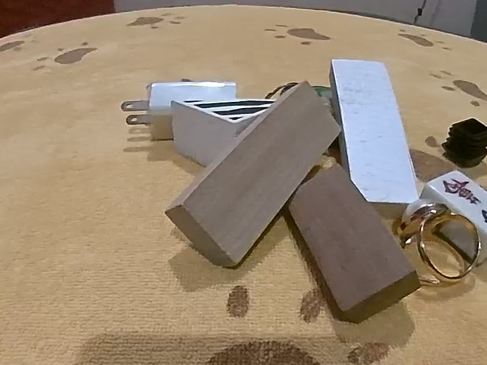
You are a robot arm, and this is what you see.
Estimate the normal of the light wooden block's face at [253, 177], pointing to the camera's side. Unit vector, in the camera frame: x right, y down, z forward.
(0.59, -0.21, -0.78)
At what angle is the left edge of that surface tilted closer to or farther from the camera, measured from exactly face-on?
38 deg closer.
